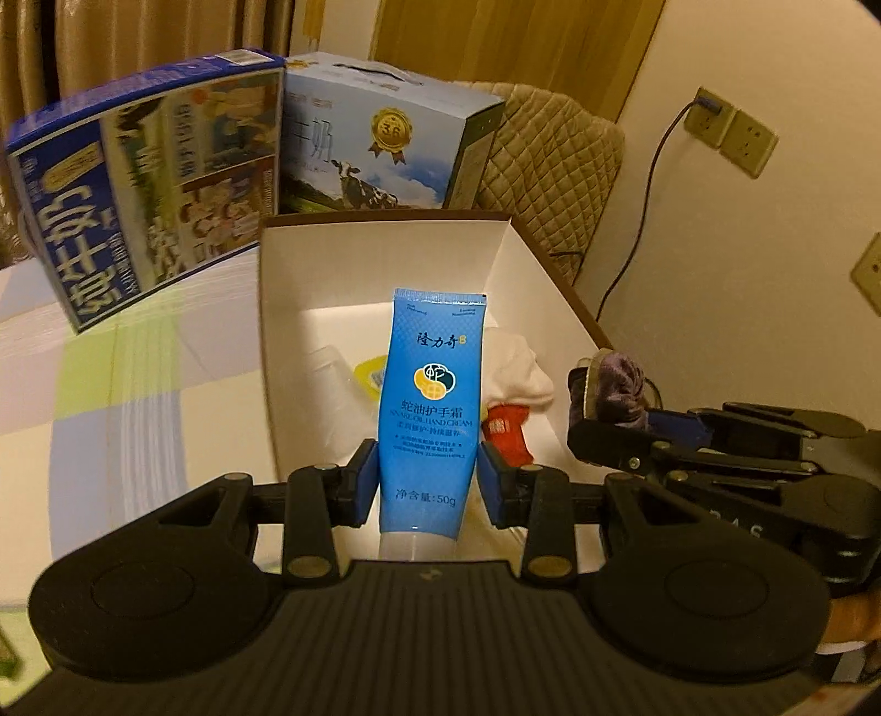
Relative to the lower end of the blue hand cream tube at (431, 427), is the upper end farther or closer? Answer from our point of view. farther
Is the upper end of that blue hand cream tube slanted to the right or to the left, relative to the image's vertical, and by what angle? right by 6°
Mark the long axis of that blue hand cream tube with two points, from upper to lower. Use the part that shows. (445, 291) and (416, 562)
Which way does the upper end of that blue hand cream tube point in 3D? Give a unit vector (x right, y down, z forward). [0.09, -0.86, 0.50]
